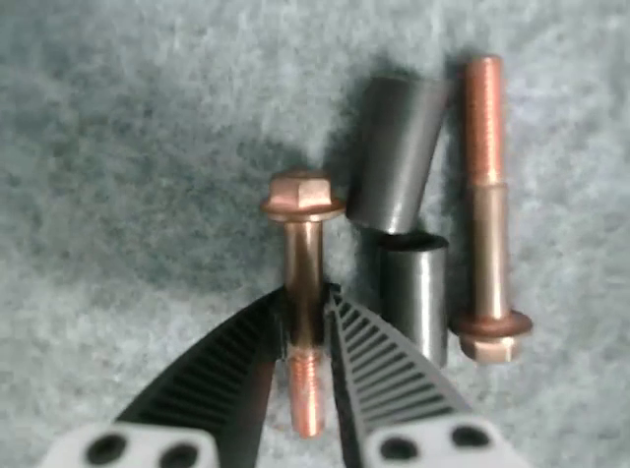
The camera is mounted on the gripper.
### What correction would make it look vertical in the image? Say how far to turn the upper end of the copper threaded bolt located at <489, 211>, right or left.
Turn it 3° right

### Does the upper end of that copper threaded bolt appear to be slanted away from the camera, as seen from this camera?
No

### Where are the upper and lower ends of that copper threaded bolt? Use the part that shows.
<480, 56> and <497, 363>

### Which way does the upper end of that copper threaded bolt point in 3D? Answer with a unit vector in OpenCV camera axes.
x=-0.13, y=-0.97, z=-0.19

